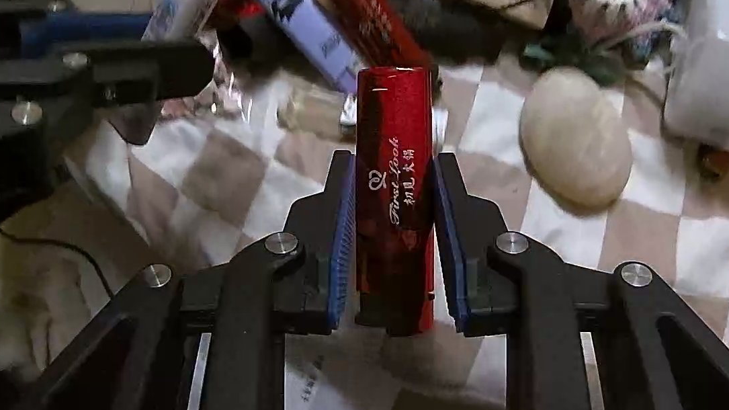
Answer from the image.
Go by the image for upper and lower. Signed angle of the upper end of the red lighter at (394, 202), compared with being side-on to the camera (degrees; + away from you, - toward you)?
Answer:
-3
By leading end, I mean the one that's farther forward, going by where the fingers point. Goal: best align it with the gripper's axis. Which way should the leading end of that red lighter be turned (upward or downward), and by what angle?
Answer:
turn it 58° down
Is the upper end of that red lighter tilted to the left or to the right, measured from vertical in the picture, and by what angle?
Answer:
2° left
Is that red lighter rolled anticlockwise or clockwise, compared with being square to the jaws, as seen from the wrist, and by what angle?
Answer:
3° anticlockwise
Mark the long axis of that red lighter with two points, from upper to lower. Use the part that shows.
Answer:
(389, 67) and (400, 335)
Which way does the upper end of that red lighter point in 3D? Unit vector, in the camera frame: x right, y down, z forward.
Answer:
(-0.03, -1.00, -0.05)
